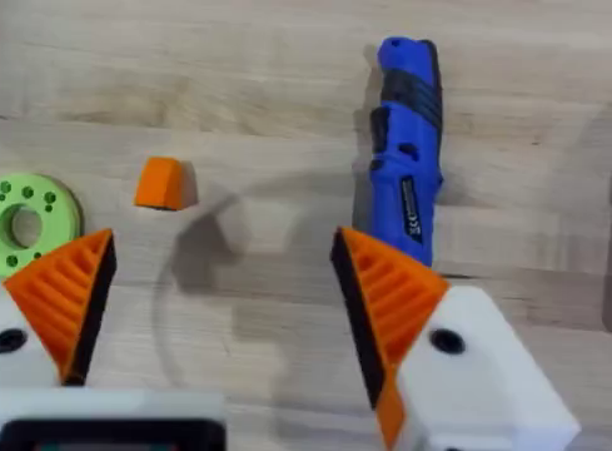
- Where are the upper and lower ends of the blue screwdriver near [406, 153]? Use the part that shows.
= [414, 35] and [399, 264]
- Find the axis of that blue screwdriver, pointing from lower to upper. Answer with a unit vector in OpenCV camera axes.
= [0.08, -0.99, 0.08]
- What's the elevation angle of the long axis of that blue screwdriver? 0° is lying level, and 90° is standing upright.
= 4 degrees
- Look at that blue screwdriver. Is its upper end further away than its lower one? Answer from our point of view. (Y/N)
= Y
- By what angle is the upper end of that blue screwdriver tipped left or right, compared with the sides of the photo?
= Right by 4 degrees
